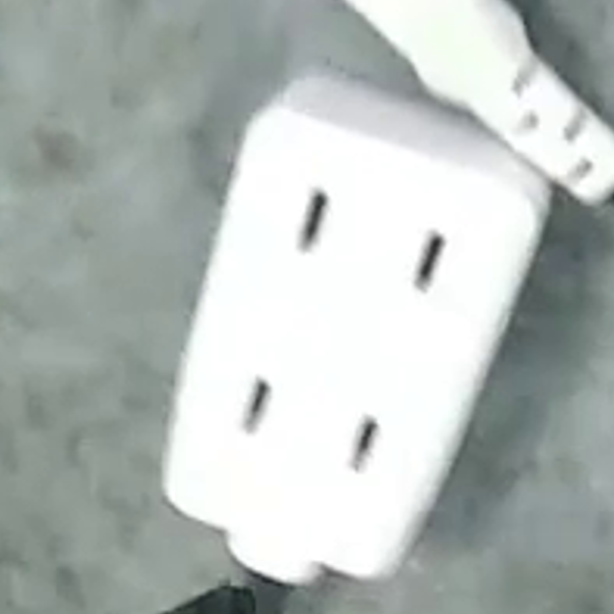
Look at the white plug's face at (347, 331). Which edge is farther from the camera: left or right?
left
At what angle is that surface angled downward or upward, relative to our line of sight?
down by 22°
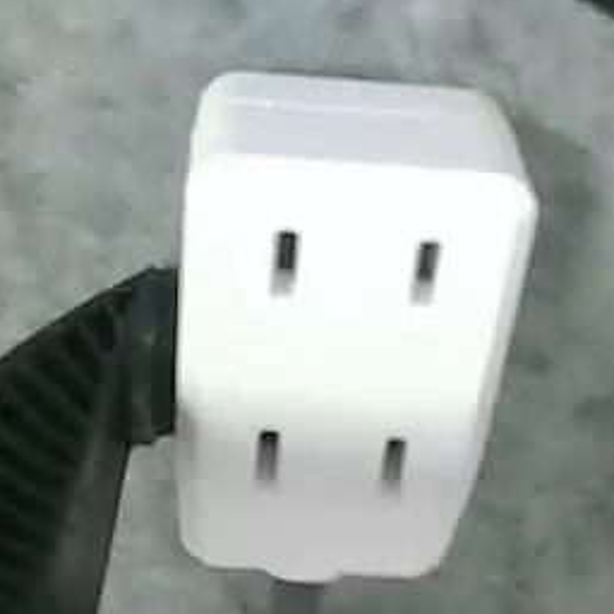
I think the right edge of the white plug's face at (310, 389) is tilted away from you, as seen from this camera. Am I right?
yep
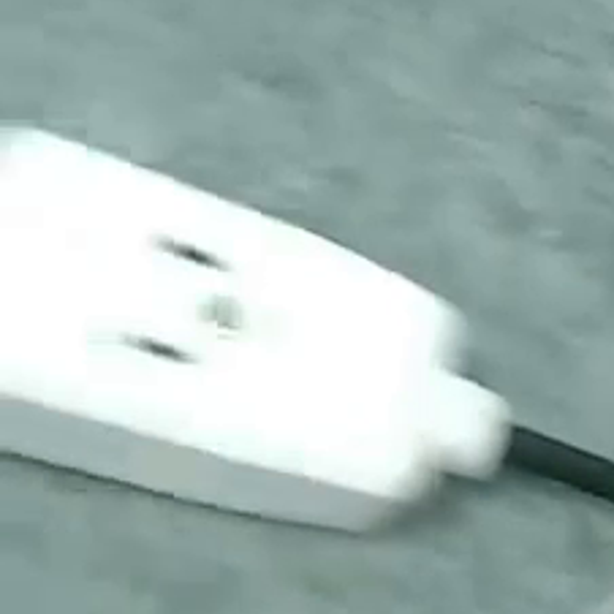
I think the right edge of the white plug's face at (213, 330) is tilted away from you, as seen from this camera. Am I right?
yep
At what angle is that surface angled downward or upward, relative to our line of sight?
up by 24°
